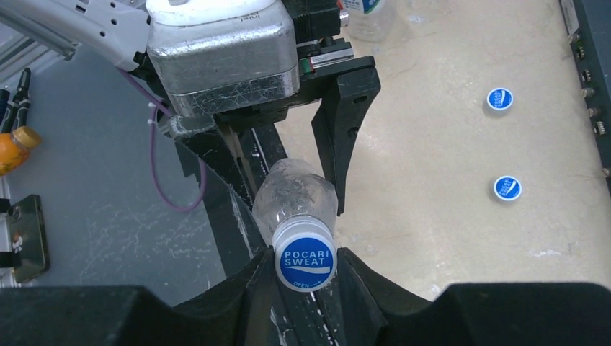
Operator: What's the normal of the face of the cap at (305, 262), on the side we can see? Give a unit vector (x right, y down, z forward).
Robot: x=0.10, y=0.14, z=-0.99
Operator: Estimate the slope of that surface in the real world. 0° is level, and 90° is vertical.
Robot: 30 degrees.
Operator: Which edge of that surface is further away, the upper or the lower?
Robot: Lower.
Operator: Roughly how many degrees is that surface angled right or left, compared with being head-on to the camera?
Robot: 7 degrees right.
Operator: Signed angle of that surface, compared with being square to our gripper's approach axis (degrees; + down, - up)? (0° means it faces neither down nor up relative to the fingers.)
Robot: -33
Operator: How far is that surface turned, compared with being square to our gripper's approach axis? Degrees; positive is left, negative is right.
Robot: -7
